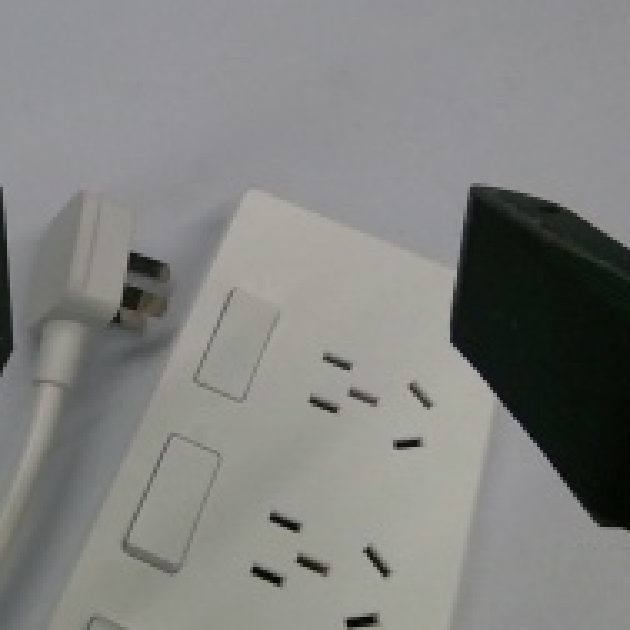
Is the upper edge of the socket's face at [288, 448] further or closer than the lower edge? further
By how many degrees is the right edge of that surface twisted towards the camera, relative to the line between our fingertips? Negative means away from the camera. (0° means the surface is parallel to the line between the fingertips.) -6
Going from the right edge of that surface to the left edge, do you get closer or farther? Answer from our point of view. closer
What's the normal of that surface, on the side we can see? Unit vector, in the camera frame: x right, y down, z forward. (0.25, -0.38, -0.89)
